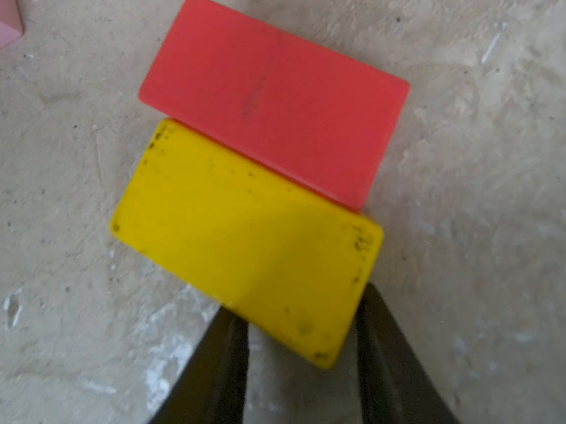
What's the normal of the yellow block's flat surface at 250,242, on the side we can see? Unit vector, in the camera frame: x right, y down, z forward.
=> (-0.22, 0.09, -0.97)
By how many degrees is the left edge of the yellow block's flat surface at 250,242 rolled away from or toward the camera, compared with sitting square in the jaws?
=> 11° away from the camera
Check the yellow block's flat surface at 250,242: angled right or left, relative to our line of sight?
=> Left
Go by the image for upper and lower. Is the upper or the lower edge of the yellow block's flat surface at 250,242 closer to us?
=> The upper edge
